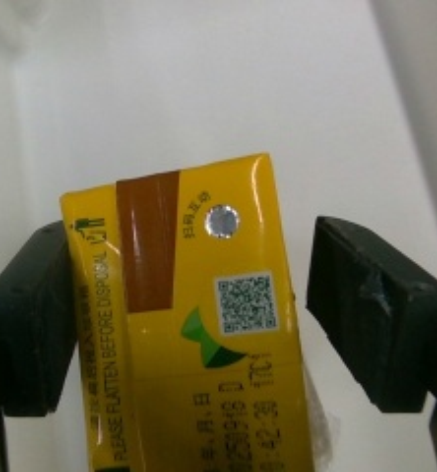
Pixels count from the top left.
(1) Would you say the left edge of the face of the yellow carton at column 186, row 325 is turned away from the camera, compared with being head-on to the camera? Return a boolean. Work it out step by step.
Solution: Normal (right, down, forward): [-0.08, -0.13, -0.99]
Result: True
